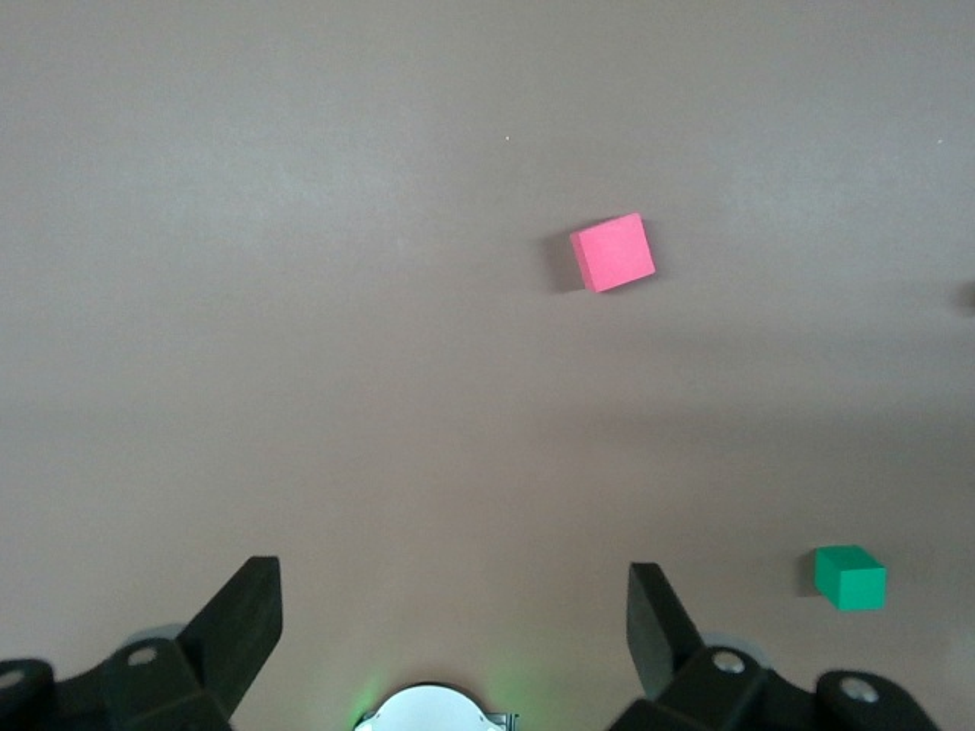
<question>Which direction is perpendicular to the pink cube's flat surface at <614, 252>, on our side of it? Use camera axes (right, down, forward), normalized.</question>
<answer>x=-0.04, y=0.18, z=-0.98</answer>
